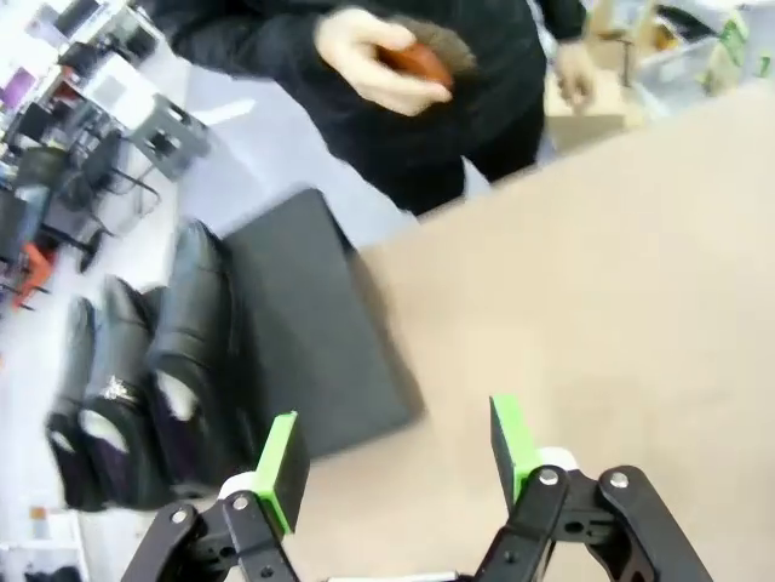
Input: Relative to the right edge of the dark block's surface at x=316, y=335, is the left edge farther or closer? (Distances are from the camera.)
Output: Farther
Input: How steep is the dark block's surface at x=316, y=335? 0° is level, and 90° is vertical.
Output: 15°
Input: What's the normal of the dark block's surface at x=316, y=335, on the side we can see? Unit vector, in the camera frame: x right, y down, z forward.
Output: [-0.32, -0.11, -0.94]
